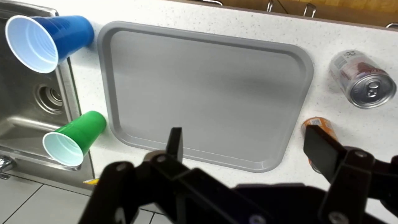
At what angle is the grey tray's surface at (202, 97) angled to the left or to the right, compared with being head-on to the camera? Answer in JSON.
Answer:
{"direction": "left", "degrees": 13}
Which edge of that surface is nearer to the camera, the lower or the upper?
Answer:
the upper edge
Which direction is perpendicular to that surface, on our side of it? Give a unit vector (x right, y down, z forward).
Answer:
x=-0.21, y=0.51, z=-0.84
